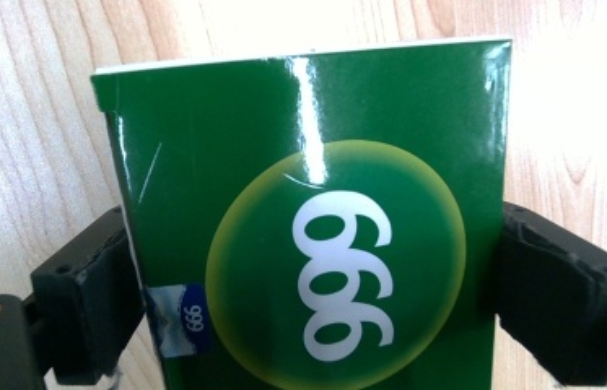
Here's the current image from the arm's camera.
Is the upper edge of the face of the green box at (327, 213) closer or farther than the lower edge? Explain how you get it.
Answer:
Normal (right, down, forward): x=0.21, y=0.22, z=-0.95
Result: closer
